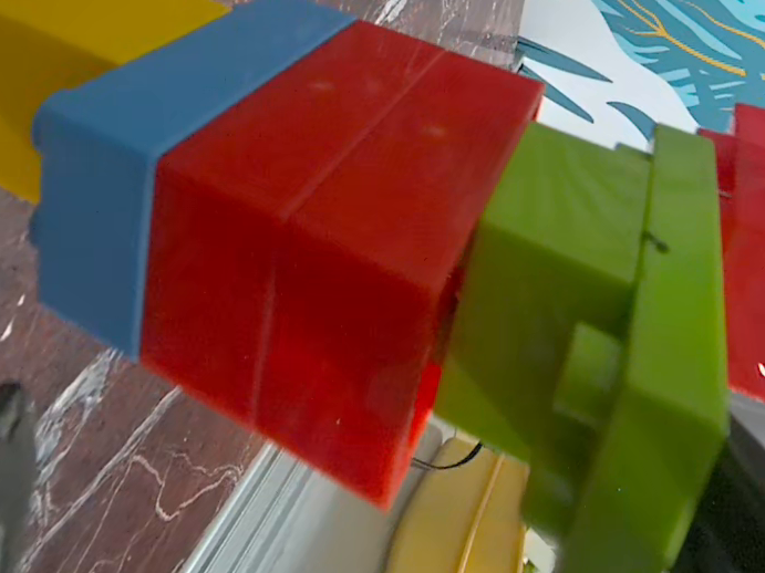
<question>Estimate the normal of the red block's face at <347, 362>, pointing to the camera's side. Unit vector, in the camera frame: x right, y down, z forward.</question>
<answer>[-0.34, 0.48, -0.81]</answer>
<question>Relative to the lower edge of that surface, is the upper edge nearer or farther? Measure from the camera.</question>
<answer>Nearer.</answer>
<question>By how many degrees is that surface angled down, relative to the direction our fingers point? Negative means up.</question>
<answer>-16</answer>
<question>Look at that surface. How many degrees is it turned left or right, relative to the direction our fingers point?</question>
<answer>Left by 24 degrees.</answer>
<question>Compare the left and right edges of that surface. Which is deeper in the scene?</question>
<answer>Left.</answer>
